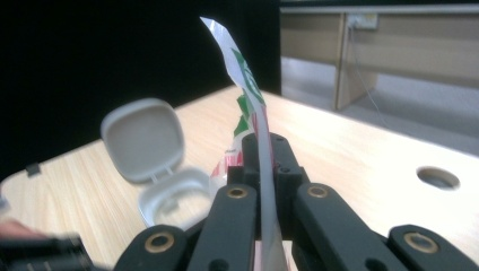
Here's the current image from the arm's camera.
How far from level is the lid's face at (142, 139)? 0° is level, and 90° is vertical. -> 88°.
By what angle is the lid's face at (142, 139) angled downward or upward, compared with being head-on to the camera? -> Downward by 20°.
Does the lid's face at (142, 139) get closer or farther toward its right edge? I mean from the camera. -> Farther.
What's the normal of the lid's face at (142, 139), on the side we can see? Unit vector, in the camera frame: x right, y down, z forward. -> (0.64, 0.31, -0.70)
